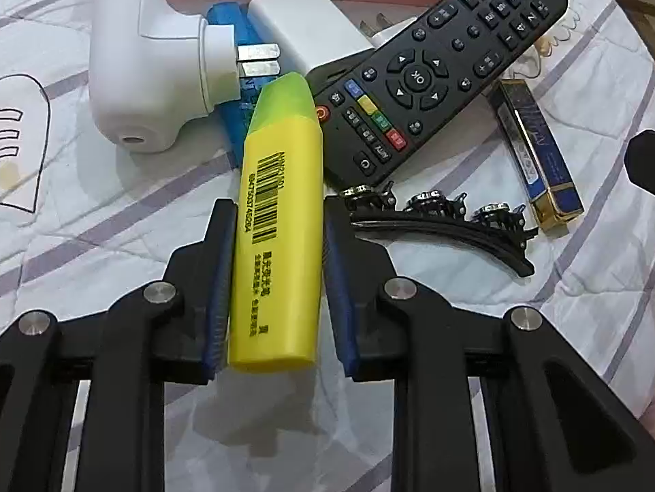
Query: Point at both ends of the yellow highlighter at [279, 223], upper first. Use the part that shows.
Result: [286, 72] and [271, 372]
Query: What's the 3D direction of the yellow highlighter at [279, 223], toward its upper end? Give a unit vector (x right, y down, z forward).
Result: [-0.02, -0.91, 0.41]
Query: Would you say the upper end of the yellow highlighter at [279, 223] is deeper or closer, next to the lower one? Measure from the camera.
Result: deeper
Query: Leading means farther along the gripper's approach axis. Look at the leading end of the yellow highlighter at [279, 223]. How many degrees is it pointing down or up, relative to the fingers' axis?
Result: 31° up
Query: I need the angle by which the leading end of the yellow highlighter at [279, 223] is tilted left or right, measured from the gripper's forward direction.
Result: 4° right
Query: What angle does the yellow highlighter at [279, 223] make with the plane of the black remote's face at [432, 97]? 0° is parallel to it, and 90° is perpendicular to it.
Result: 25°
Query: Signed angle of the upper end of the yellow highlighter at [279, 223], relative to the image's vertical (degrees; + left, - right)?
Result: -3
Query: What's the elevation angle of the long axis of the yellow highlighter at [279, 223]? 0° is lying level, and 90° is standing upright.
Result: 8°
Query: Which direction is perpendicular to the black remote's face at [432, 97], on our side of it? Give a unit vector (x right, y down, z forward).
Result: [-0.07, 0.01, -1.00]
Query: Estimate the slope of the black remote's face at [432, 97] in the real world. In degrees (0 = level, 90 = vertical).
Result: 25°
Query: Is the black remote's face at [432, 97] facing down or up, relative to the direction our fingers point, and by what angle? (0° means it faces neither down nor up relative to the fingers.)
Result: 34° up
